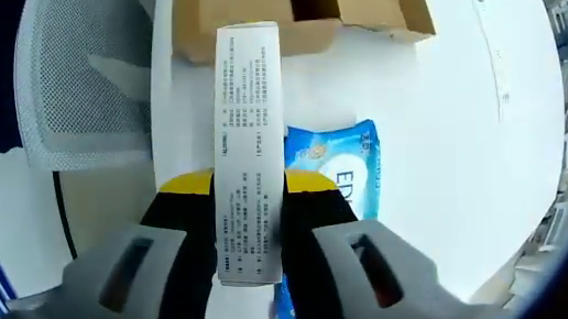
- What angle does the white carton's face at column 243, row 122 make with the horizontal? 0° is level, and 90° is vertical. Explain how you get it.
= Normal (right, down, forward): (0.07, 0.05, -1.00)
Up: (0.06, 0.15, -0.99)
Result: 6 degrees
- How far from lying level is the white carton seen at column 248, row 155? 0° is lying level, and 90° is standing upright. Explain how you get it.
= Ends: upper column 247, row 22; lower column 248, row 284
Axis, lower to upper (right, down, forward): (-0.03, -1.00, -0.04)
Up: (0.06, 0.15, -0.99)
Result: 7 degrees
